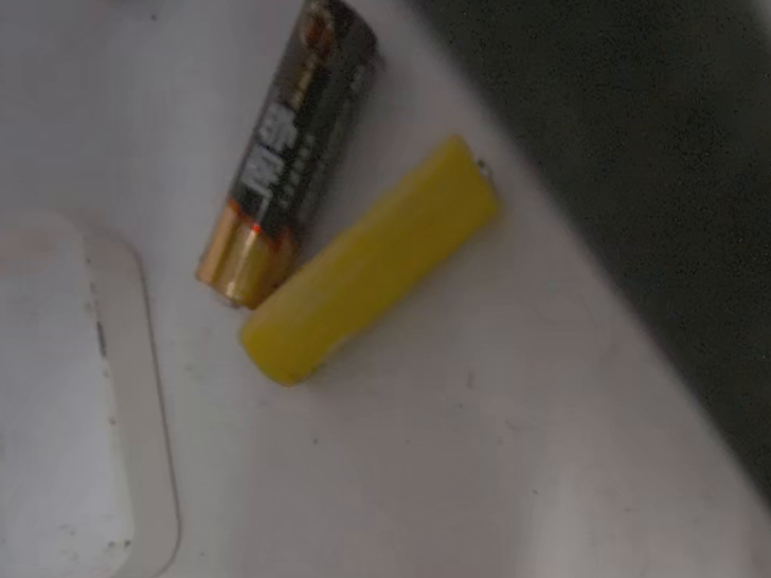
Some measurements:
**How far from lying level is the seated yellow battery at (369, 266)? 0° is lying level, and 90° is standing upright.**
1 deg

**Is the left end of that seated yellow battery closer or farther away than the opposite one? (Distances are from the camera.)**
farther away

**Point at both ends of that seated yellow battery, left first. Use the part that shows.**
(257, 365) and (480, 166)

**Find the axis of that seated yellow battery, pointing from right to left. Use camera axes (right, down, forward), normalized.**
[-0.75, 0.62, 0.23]

